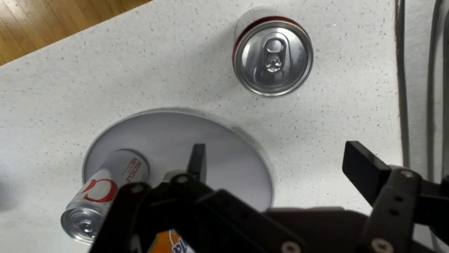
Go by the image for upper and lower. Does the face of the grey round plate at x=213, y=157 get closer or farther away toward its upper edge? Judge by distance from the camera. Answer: closer
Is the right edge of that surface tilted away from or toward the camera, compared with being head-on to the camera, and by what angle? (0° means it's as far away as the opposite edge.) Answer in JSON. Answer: {"direction": "toward", "degrees": 7}
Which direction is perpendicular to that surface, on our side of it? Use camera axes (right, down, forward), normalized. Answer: x=-0.07, y=0.49, z=-0.87
